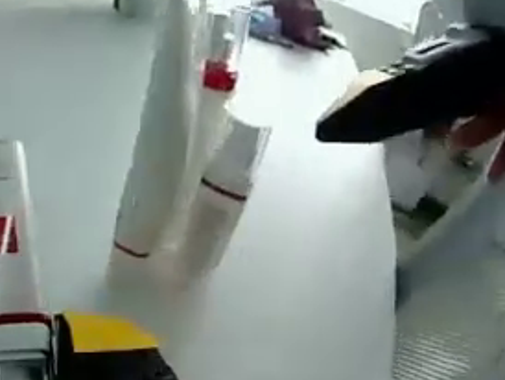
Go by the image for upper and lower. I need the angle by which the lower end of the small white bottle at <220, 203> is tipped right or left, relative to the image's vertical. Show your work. Ends: lower <186, 283>; upper <247, 120>
Result: left by 20 degrees
